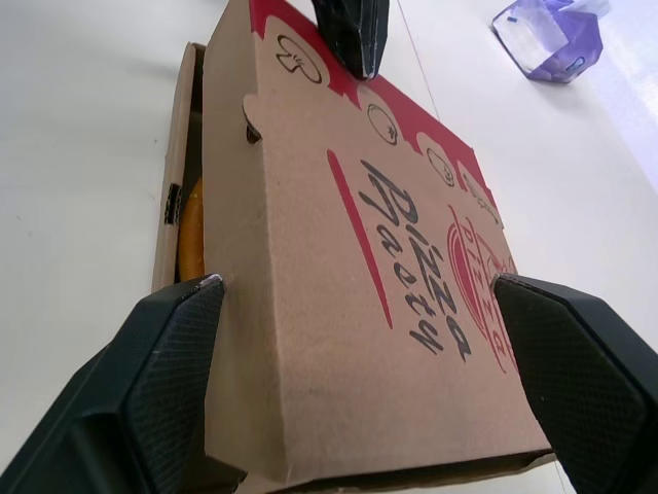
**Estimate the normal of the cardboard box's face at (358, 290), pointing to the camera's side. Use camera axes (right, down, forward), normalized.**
[0.70, -0.42, -0.58]

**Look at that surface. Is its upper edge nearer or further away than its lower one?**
Further away.

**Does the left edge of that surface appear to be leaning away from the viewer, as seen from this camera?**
No.

